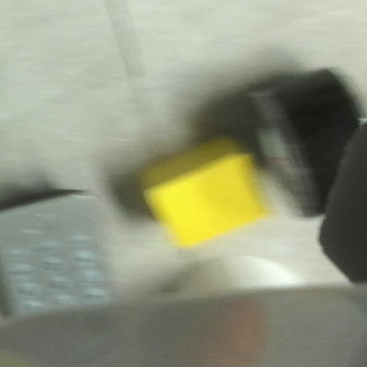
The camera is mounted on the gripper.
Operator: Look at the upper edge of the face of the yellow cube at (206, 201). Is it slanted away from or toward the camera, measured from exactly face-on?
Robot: Toward the camera.
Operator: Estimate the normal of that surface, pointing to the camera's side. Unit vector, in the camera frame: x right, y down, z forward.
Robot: (0.22, 0.48, -0.85)
